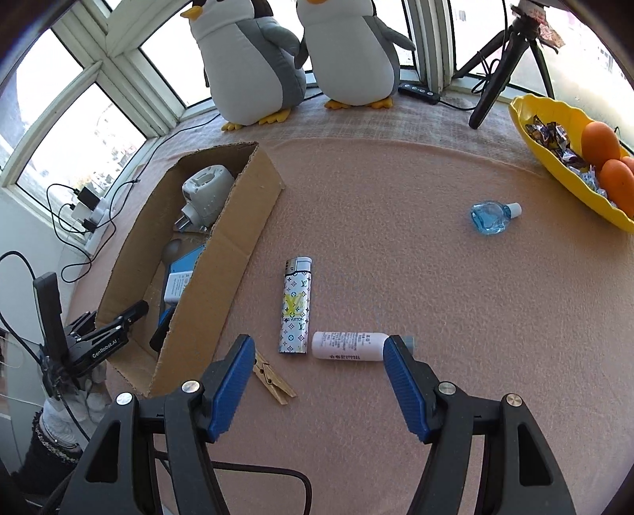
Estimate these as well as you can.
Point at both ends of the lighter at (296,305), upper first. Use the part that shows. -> (300,256) and (292,353)
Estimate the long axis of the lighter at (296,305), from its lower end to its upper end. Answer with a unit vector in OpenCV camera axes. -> x=0.06, y=-0.90, z=0.44
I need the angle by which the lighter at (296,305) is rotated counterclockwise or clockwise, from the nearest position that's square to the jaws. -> 4° CW
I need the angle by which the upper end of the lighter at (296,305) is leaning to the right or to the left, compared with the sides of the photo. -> 5° right
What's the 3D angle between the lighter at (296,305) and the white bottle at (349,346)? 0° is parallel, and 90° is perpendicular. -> 87°
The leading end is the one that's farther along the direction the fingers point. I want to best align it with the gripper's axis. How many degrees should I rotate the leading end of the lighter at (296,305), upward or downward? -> Turn it 53° down
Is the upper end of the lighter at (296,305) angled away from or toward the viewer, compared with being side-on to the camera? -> Away
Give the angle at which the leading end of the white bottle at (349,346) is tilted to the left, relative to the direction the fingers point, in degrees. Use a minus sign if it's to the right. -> 75
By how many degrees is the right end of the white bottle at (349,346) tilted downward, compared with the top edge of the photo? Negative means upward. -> 3
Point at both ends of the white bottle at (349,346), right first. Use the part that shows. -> (388,348) and (311,344)
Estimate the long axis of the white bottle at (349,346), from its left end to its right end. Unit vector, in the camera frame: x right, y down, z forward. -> x=0.96, y=-0.01, z=-0.27
